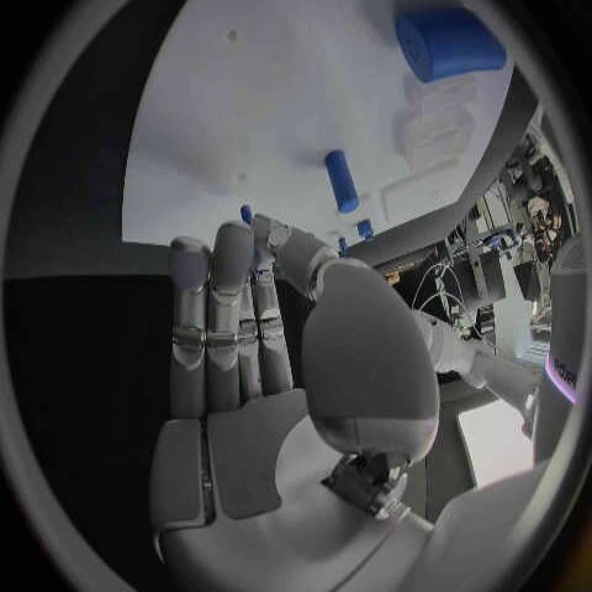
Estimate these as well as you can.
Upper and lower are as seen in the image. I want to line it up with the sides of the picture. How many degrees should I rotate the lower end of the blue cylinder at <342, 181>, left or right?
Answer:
Turn it left by 17 deg.
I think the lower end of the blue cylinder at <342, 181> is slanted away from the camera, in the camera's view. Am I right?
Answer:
No.
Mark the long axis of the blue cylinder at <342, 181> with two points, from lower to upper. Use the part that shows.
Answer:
<350, 211> and <332, 151>
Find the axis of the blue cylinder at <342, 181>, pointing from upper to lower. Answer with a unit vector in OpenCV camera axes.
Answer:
[0.19, 0.97, -0.12]
